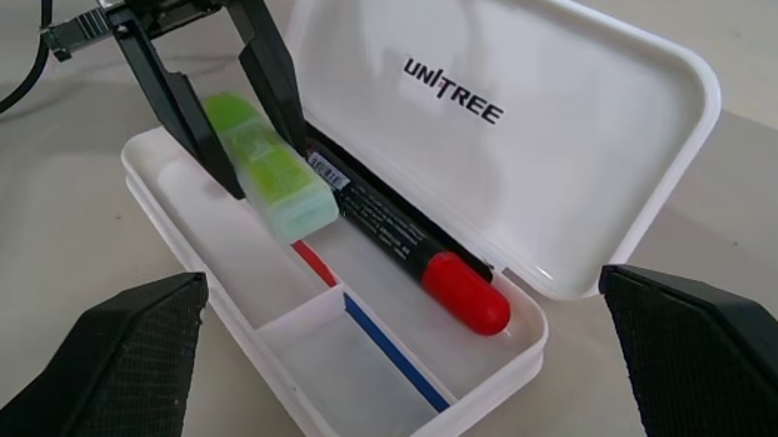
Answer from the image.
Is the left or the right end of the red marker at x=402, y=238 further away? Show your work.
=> Ends: right x=503, y=329; left x=302, y=148
Axis, left to right (right, down, forward): x=0.62, y=0.55, z=-0.56
Result: the left end
